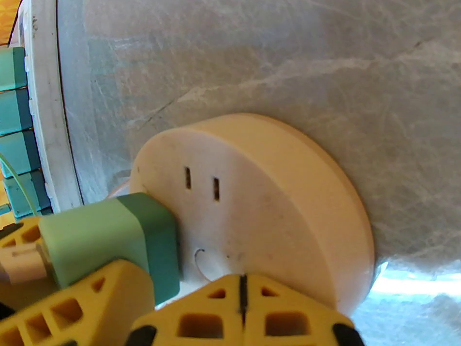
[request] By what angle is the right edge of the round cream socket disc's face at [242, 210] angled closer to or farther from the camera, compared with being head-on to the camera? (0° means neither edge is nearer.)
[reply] Closer to the camera by 41 degrees.
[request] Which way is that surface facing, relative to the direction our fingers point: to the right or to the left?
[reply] To the left.
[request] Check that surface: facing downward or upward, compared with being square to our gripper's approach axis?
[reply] Upward.
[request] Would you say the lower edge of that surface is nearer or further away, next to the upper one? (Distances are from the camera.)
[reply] Further away.
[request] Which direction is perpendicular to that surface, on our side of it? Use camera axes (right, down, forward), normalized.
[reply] [-0.64, 0.25, -0.72]
